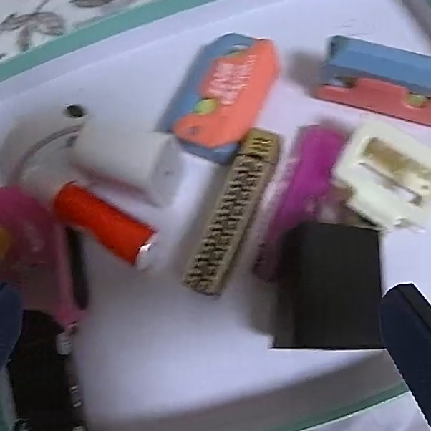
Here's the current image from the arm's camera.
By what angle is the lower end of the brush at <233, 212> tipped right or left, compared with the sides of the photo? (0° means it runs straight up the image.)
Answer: 23° left.
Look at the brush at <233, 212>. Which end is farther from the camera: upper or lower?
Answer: The upper end.
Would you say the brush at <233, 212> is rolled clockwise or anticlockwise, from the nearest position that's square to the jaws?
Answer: Clockwise.
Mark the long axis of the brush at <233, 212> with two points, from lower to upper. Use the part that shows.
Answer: <198, 293> and <267, 130>
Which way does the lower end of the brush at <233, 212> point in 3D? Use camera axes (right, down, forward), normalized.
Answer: (-0.39, 0.90, -0.22)
